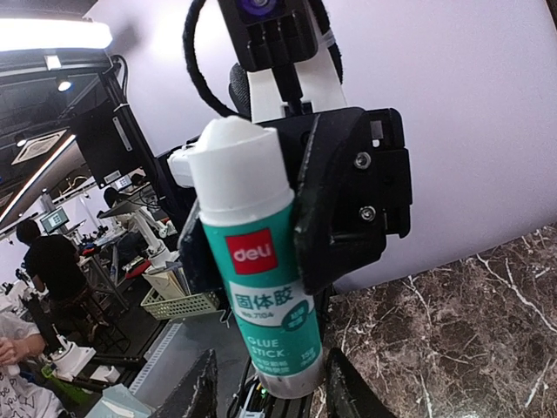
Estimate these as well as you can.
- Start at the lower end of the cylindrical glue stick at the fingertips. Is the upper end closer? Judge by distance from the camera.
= Yes.
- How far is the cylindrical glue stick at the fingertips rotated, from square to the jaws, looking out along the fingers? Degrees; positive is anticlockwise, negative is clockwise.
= 12
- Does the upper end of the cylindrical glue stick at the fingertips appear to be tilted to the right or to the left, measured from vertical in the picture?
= Left.
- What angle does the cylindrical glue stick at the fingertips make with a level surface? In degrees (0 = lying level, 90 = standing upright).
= 78 deg.
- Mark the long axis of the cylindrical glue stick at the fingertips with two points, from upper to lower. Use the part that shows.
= (224, 117) and (298, 397)
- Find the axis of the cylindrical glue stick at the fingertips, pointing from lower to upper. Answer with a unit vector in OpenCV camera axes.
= [-0.21, -0.93, -0.29]
